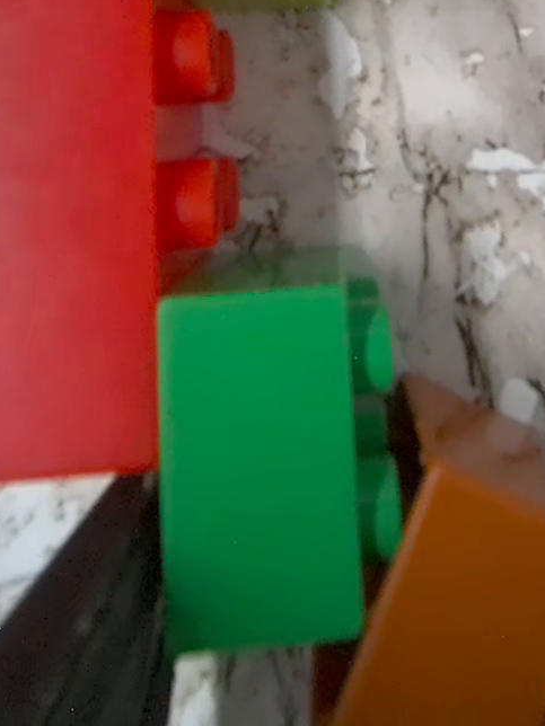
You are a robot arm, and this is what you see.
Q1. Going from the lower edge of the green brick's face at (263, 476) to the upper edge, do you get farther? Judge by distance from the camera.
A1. No.

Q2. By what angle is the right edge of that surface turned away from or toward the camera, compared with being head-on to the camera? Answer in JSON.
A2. {"direction": "toward", "degrees": 5}

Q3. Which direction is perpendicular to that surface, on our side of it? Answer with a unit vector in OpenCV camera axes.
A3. x=-0.08, y=0.27, z=-0.96

